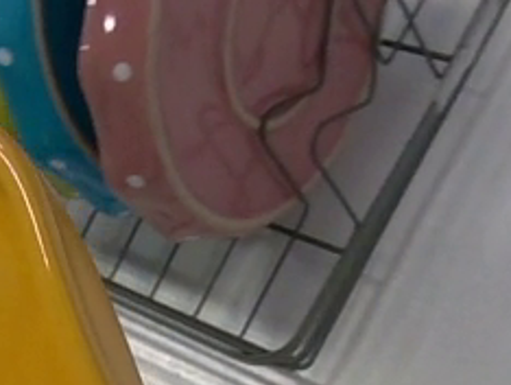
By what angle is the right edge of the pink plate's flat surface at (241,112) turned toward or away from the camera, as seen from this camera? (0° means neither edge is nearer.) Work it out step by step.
Normal (right, down, forward): [0.79, 0.25, -0.56]
Result: 53 degrees away
